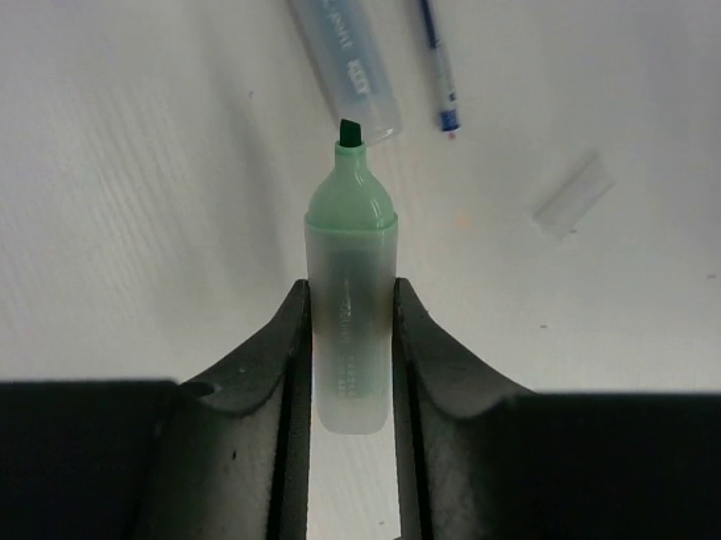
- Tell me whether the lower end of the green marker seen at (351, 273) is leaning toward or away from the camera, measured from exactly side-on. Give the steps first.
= Ends: lower (351, 434); upper (351, 120)
Axis, upper to lower (right, down, forward): x=-0.01, y=0.82, z=0.57
Result: Away.
